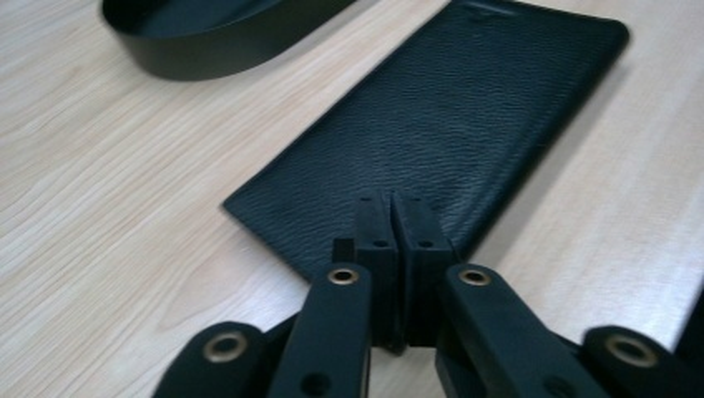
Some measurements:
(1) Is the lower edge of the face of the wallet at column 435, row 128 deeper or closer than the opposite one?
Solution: Closer.
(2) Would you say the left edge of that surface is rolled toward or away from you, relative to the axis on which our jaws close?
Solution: Away.
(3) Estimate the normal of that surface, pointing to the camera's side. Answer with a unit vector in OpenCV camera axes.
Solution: (-0.17, -0.55, -0.81)
